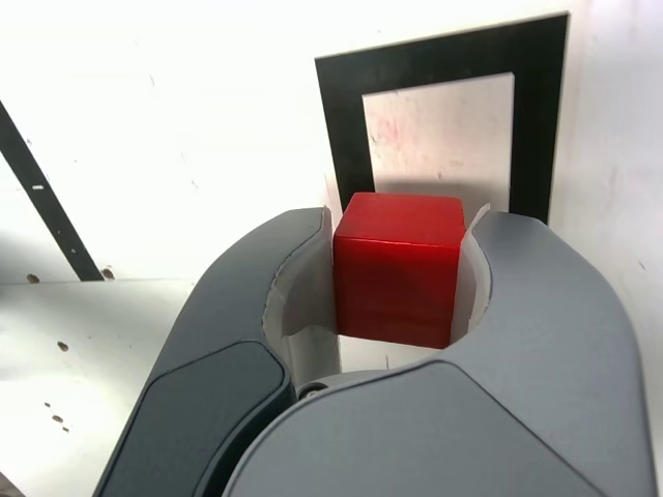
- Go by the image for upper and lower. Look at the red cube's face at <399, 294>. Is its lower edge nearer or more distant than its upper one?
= more distant
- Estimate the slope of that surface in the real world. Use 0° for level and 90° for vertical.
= 8 degrees
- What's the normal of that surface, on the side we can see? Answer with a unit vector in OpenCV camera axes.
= [-0.22, 0.41, -0.89]
